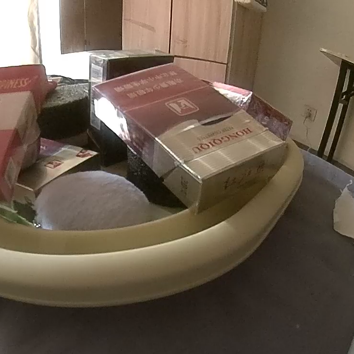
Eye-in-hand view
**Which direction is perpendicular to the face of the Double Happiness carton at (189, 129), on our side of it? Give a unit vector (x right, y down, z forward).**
x=0.11, y=-0.64, z=-0.76

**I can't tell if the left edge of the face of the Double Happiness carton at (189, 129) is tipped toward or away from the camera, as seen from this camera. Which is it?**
toward

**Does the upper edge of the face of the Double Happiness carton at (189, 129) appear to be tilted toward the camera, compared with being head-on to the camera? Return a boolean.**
false

